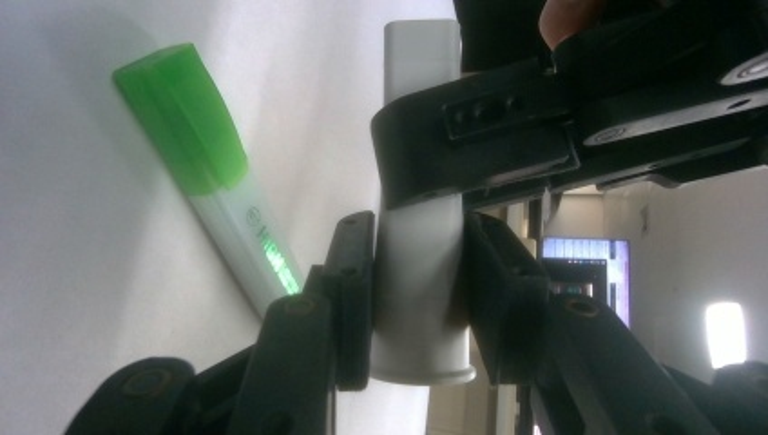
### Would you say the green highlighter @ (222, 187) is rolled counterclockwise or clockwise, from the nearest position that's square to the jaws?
Counterclockwise.

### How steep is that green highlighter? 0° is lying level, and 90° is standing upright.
0 degrees.

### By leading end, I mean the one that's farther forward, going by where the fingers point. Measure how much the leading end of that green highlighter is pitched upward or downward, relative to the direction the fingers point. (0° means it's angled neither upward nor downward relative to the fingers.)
Downward by 71 degrees.

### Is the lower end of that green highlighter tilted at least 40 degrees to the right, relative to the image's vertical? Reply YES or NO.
NO

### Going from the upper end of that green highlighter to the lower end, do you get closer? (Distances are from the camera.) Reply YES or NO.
NO

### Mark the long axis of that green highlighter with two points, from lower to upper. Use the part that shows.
(282, 304) and (153, 52)

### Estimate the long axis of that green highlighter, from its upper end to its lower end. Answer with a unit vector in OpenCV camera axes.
[0.18, 0.78, 0.60]

